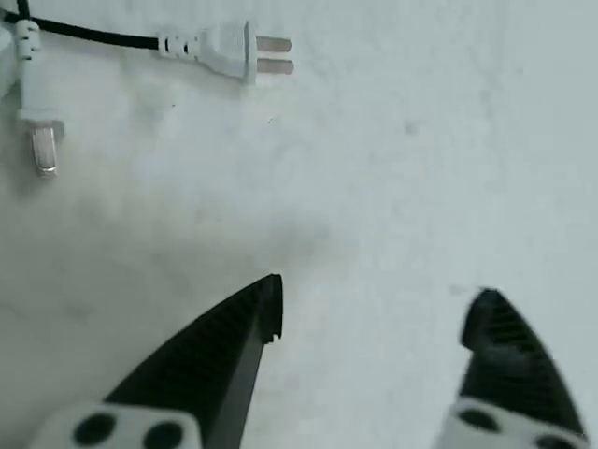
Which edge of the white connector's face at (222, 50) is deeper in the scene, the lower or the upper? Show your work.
Normal (right, down, forward): [0.21, -0.16, -0.97]
Result: Upper.

